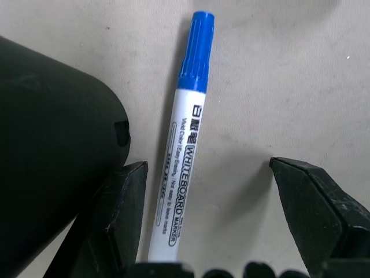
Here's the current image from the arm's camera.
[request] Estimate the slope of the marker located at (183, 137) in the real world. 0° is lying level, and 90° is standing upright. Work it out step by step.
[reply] Ends: upper (205, 11); lower (161, 262)
Axis, lower to upper (right, down, forward): x=0.17, y=-0.97, z=-0.16
Up: x=-0.07, y=0.17, z=-0.98
Result: 1°
